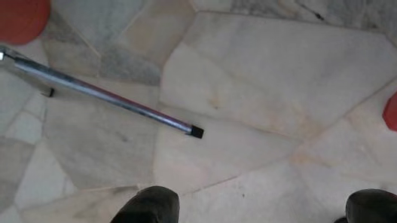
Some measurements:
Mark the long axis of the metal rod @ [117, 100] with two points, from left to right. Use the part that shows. [5, 57] and [203, 133]
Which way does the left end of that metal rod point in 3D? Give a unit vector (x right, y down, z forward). x=-0.79, y=-0.34, z=-0.50
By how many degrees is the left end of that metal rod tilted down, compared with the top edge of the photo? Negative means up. -21
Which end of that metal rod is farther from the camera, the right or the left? Right.
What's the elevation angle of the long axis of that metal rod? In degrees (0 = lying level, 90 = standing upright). 52°.
